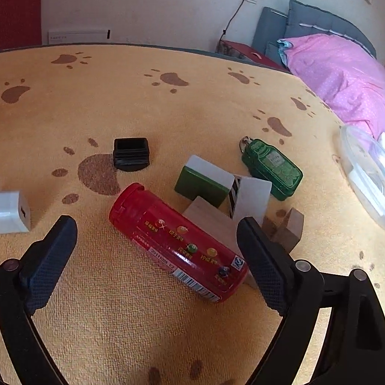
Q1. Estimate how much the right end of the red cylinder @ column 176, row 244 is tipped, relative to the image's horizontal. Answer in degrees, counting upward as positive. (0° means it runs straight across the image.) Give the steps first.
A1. Ends: right column 235, row 290; left column 120, row 194
Result: -40

